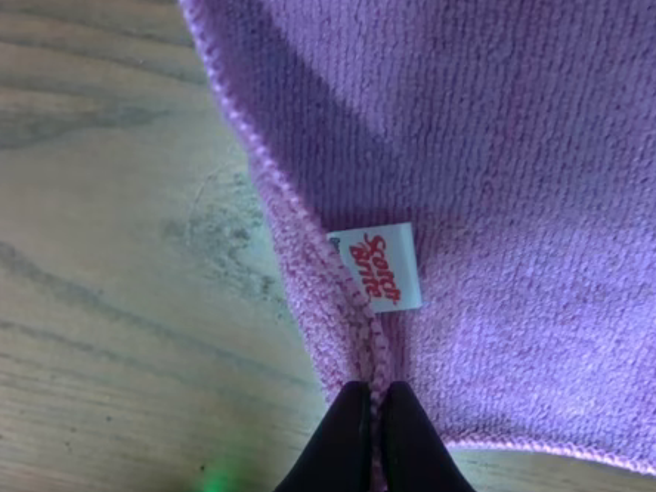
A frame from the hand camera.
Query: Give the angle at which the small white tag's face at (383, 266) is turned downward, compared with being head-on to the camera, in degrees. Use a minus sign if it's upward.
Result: 27
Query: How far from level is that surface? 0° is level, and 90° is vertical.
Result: 4 degrees.
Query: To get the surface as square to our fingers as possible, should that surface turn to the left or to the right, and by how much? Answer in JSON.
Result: {"turn": "right", "degrees": 8}
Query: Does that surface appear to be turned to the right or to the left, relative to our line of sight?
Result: Left.
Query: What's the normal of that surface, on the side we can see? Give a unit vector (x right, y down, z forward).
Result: [-0.23, 0.42, -0.88]
